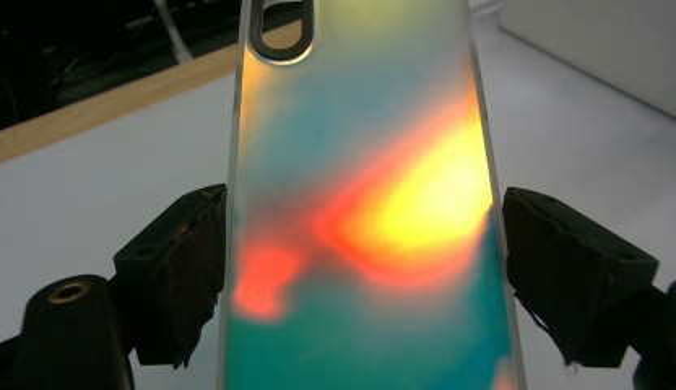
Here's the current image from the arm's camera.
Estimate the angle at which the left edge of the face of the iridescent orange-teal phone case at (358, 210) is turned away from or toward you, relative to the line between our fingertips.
1 deg away from me

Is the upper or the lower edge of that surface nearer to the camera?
the lower edge

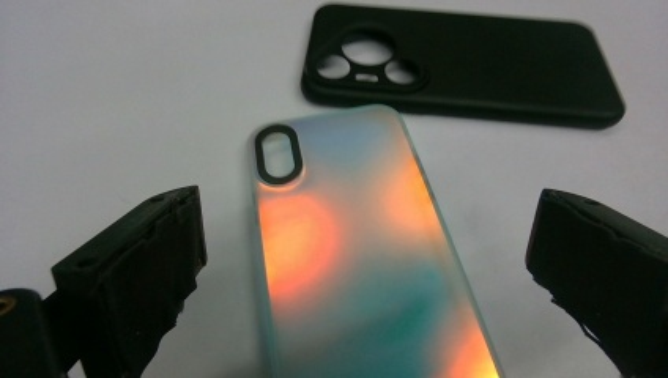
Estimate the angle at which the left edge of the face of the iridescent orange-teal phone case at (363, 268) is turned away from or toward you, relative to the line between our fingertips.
1 deg toward me

